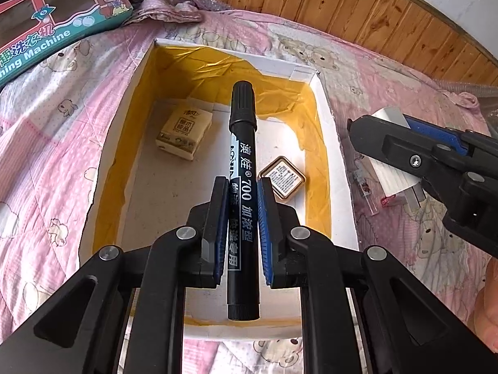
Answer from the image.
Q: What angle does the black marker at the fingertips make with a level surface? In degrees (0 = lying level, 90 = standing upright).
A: 1 deg
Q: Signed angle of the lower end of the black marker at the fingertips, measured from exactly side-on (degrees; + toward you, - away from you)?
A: 26
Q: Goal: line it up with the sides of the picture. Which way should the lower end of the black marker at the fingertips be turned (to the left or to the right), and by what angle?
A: 0 deg
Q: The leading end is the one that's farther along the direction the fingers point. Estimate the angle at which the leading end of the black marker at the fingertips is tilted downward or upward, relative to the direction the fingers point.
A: 36 deg up
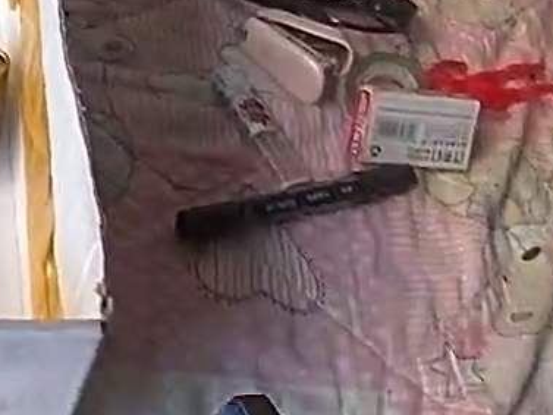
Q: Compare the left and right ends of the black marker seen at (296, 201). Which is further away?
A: right
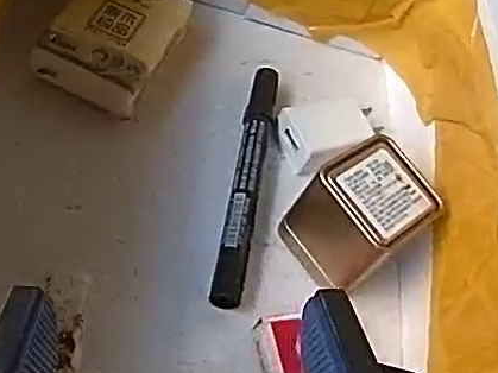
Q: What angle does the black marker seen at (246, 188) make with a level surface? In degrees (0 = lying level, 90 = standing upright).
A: 1 deg
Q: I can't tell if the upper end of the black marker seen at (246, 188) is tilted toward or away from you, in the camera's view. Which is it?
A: away
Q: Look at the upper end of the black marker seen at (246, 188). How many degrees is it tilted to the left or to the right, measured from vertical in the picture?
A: 11 deg right
